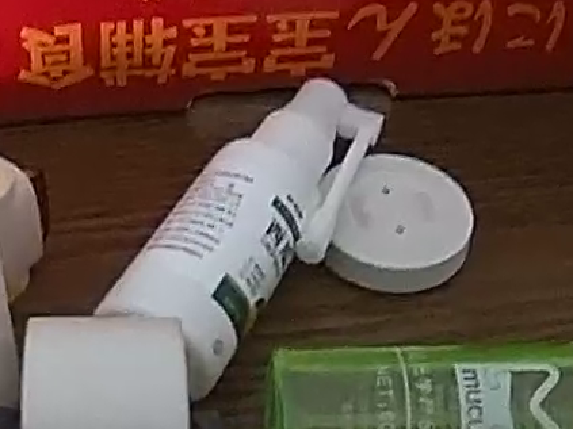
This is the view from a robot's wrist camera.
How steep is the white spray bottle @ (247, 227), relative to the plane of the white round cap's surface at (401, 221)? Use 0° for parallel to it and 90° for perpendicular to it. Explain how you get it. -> Ends: upper (351, 96); lower (141, 357)
Axis, lower to upper (right, down, forward): (0.42, -0.55, 0.73)
Other normal: (0.09, -0.70, -0.71)
Result: 5 degrees.
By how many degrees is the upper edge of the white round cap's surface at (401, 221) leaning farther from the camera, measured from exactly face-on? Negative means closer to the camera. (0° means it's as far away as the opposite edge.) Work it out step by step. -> Normal (right, down, forward): (0.09, -0.70, -0.71)
Result: 45
